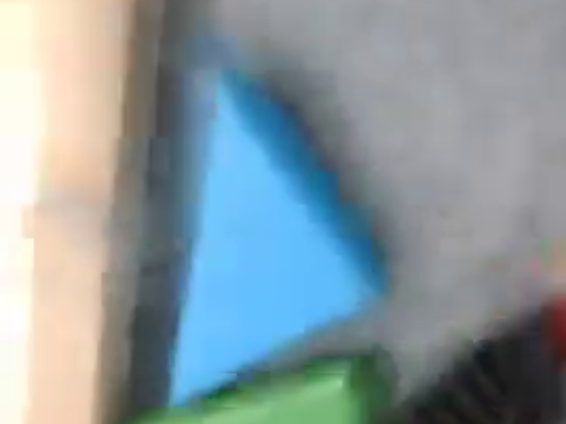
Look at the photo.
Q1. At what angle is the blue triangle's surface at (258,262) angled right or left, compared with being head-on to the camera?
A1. 21 degrees left.

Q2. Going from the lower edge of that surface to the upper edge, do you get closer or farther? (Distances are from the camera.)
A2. Closer.

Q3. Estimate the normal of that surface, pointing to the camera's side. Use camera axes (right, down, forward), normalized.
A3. (-0.30, 0.39, -0.87)

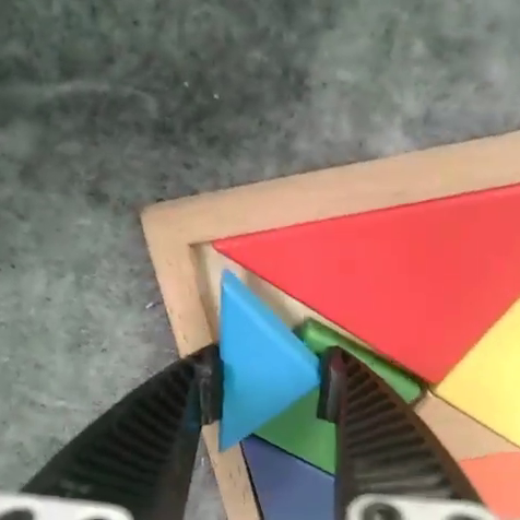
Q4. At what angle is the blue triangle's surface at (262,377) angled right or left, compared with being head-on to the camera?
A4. 9 degrees left.

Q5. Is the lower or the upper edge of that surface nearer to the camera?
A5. Upper.

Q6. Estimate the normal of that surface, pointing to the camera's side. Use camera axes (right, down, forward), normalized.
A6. (-0.14, 0.30, -0.94)

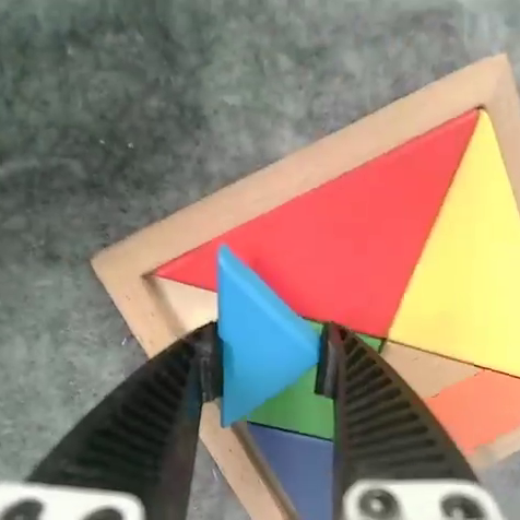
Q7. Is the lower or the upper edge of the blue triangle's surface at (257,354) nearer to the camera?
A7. Upper.

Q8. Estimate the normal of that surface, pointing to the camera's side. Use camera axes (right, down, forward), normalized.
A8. (-0.07, 0.34, -0.94)

